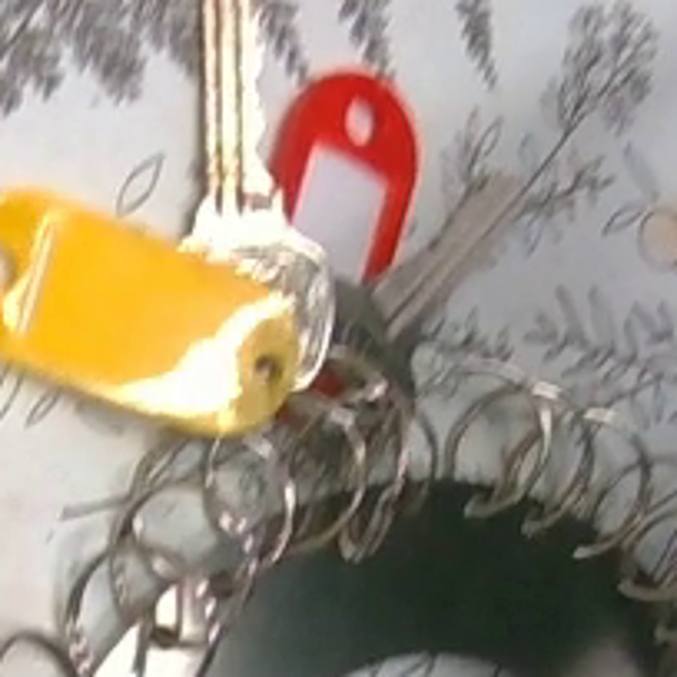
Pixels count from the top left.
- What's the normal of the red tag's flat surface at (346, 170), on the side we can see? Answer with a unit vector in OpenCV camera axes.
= (0.48, -0.11, -0.87)
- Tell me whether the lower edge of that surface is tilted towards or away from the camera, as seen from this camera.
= towards
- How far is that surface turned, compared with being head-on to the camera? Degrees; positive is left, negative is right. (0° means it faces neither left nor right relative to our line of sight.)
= -29
